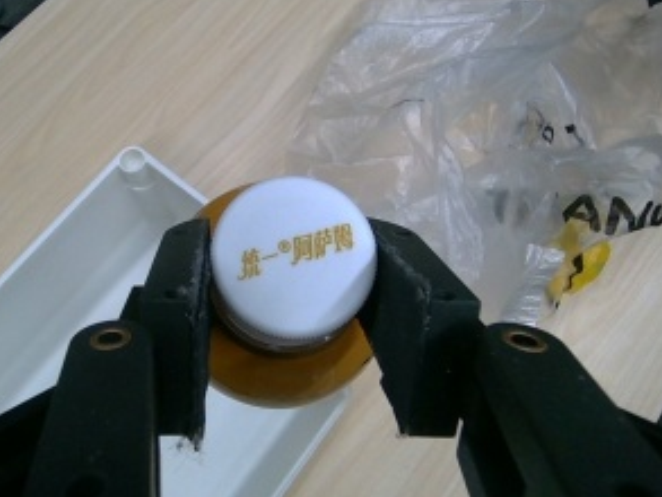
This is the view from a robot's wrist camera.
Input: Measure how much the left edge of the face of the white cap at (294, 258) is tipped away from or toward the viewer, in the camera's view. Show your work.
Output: Normal (right, down, forward): (0.14, -0.25, -0.96)
Result: 5 deg toward the viewer.
